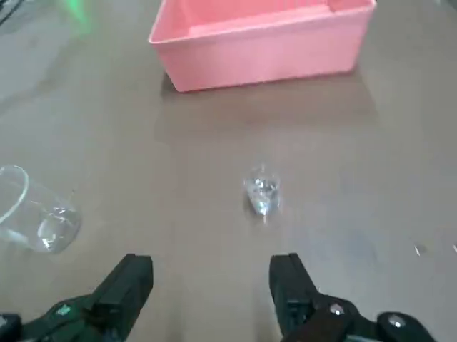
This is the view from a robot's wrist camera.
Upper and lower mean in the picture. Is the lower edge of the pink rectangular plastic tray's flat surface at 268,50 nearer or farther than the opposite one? Farther.
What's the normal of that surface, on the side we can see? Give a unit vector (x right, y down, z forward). [-0.01, 0.87, -0.49]
